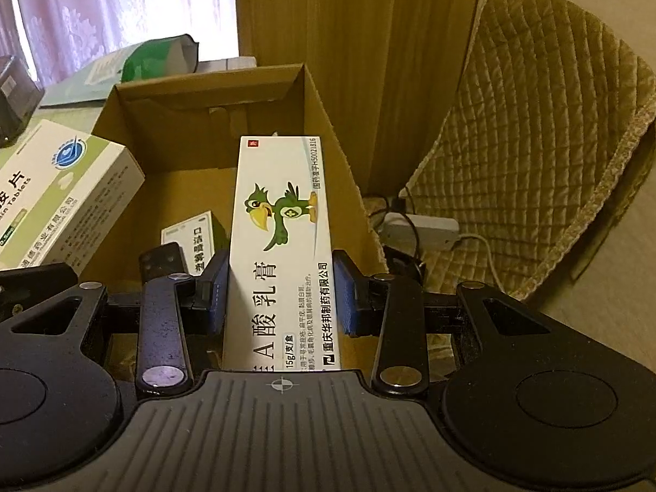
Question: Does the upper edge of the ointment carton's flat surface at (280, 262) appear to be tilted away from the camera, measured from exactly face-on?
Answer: Yes

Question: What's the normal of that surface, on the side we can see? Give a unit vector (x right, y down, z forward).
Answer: (0.08, -0.52, -0.85)

